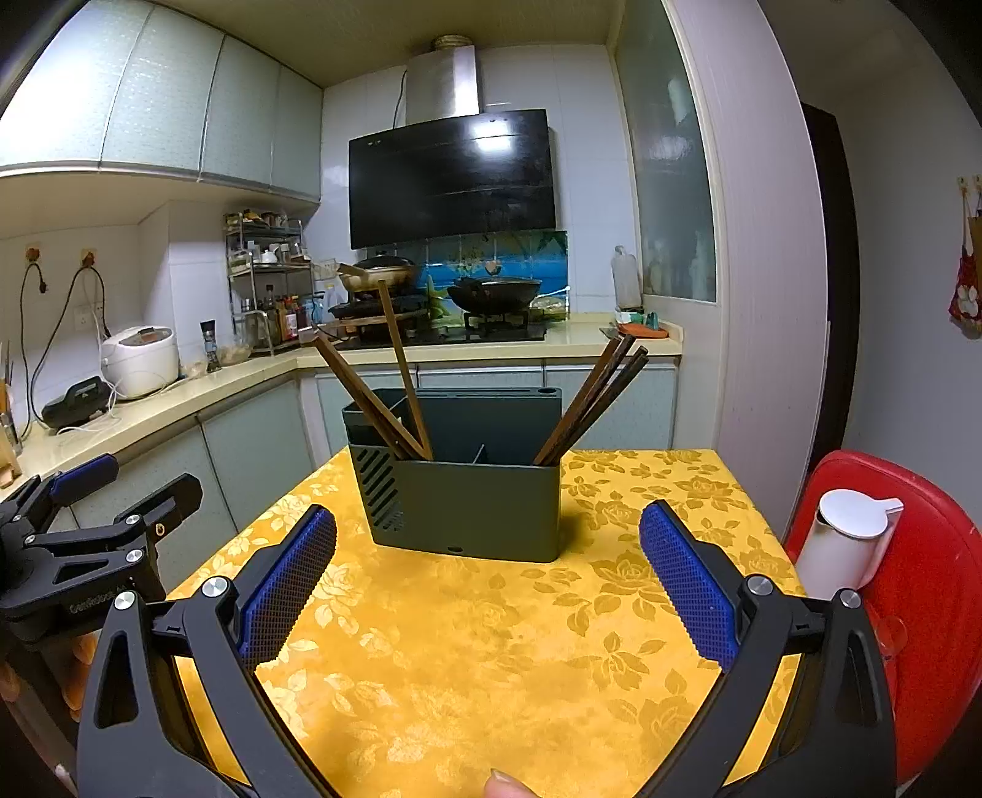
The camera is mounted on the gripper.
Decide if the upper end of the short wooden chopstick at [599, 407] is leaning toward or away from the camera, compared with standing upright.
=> Toward the camera
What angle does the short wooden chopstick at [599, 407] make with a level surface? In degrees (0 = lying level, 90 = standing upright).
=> 52 degrees
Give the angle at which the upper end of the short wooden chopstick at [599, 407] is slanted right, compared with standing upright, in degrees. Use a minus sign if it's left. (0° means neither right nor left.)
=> 35
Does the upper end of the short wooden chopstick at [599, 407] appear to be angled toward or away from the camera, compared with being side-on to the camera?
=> Toward the camera
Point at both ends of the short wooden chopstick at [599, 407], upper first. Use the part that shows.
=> [647, 350] and [548, 464]
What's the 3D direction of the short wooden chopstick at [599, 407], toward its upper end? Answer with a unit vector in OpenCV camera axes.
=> (0.43, -0.68, -0.60)
